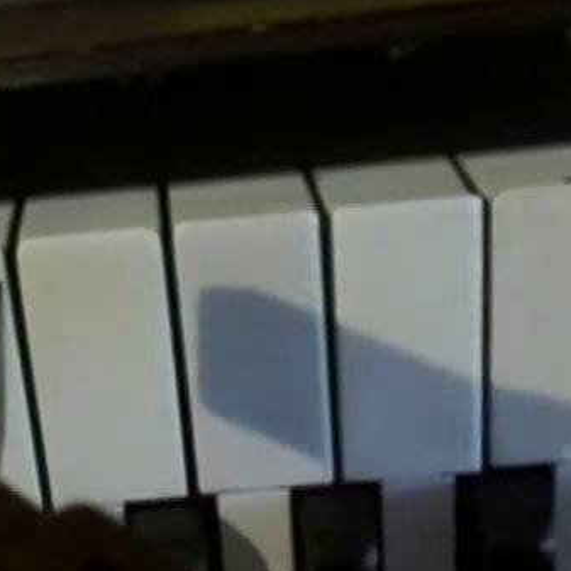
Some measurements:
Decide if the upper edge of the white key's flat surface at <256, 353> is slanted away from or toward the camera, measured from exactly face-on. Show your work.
Normal (right, down, forward): [0.12, 0.42, -0.90]
Result: Toward
